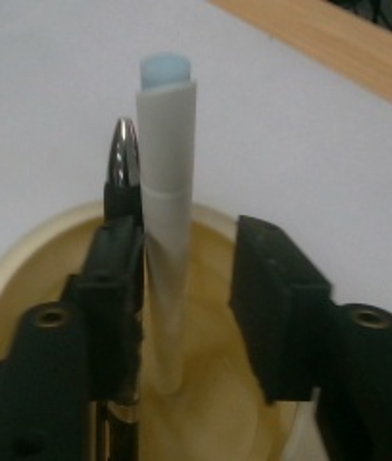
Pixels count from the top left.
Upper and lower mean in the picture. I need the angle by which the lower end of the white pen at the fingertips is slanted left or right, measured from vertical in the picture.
Right by 1°.
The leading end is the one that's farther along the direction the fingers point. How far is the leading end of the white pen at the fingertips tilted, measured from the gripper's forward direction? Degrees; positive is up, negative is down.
-64
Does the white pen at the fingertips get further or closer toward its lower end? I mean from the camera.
Further.
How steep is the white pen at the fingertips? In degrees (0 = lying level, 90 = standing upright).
74°.
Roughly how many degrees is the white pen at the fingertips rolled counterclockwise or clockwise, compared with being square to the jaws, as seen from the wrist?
Counterclockwise by 4°.
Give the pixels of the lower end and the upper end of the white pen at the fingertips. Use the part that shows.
column 171, row 394 and column 162, row 54
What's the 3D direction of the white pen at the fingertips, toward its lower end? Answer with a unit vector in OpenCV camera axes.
[-0.03, 0.72, 0.69]
